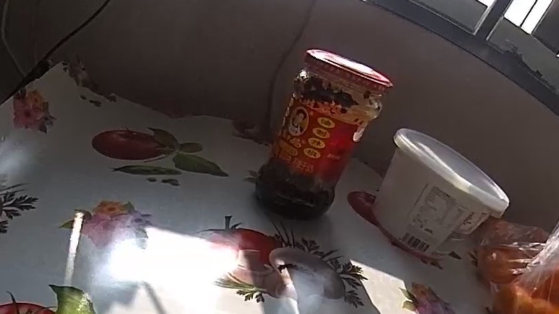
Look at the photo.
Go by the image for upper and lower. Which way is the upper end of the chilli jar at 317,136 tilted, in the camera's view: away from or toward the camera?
Toward the camera
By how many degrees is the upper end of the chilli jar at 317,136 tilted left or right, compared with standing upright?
Left by 2°
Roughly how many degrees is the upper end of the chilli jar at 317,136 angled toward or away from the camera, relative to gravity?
Away from the camera by 1°
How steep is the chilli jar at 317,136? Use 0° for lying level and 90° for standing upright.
88°
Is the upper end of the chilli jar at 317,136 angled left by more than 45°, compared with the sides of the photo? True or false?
False
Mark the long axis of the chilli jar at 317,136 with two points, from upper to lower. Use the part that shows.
350,59 and 284,216
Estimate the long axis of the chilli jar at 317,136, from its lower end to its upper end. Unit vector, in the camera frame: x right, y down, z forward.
(0.30, -0.88, -0.36)
